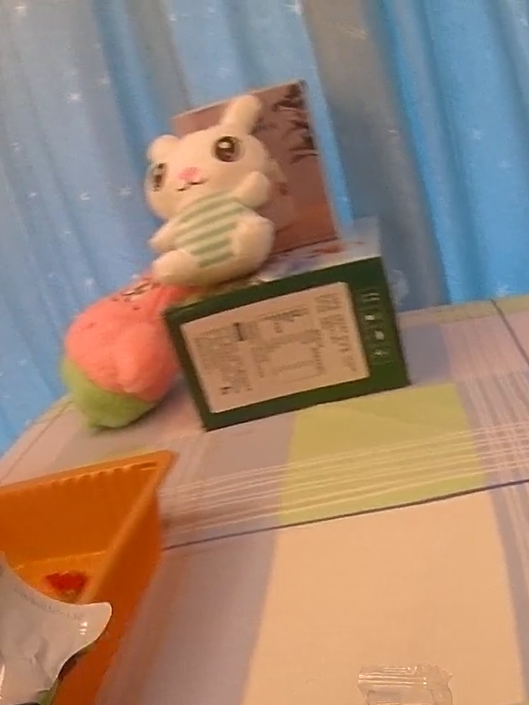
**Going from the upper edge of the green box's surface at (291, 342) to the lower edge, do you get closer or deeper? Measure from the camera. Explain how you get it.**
Normal (right, down, forward): (-0.16, 0.32, -0.94)
Result: Deeper

